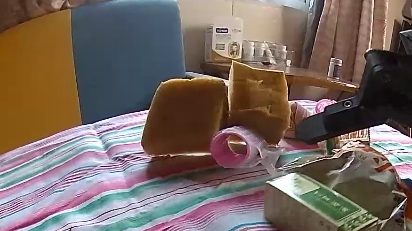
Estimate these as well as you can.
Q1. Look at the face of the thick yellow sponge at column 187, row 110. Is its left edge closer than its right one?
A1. no

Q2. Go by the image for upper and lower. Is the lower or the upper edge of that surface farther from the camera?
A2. upper

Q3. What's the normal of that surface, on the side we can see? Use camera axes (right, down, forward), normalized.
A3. x=-0.16, y=-0.50, z=-0.85

